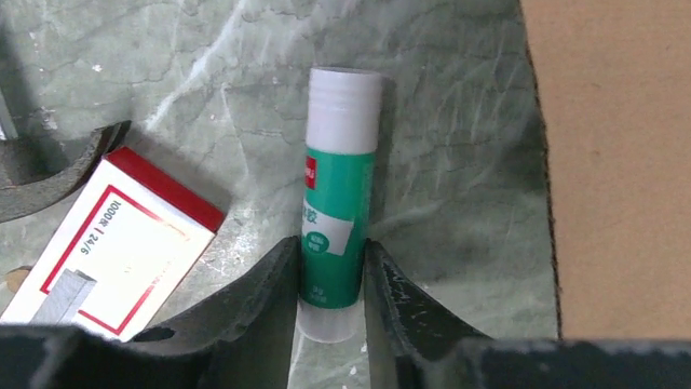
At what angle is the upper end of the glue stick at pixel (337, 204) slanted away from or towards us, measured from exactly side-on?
towards by 21°
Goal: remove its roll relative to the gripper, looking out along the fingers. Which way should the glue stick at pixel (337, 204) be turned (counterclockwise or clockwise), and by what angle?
turn it CCW by 6°
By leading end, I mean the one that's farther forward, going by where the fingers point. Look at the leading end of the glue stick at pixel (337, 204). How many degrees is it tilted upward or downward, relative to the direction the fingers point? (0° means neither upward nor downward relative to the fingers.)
up by 57°
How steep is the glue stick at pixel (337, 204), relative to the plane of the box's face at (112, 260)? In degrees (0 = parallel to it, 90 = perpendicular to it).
1°
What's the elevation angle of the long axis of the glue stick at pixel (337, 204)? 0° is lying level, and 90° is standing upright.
0°
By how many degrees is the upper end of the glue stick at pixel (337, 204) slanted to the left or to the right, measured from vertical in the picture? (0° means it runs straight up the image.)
right by 5°
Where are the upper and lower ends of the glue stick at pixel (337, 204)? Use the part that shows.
(350, 69) and (325, 342)
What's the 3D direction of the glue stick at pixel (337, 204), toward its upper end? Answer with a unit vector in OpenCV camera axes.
x=0.09, y=-0.94, z=-0.32
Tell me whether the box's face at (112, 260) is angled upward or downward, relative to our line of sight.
down
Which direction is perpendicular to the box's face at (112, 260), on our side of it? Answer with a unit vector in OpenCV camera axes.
x=0.02, y=0.33, z=-0.94
